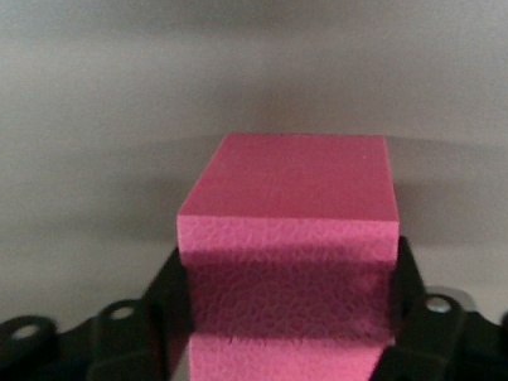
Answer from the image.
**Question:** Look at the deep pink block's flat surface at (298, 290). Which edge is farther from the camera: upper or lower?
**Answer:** Lower

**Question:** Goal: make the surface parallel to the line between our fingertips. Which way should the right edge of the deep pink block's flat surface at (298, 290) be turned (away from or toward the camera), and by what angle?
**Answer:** Turn it 2 degrees away from the camera

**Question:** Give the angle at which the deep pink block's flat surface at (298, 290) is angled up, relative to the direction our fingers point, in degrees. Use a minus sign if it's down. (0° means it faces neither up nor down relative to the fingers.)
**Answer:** -6

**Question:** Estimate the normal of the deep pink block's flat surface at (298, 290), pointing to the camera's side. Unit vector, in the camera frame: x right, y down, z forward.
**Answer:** [-0.15, 0.42, -0.89]

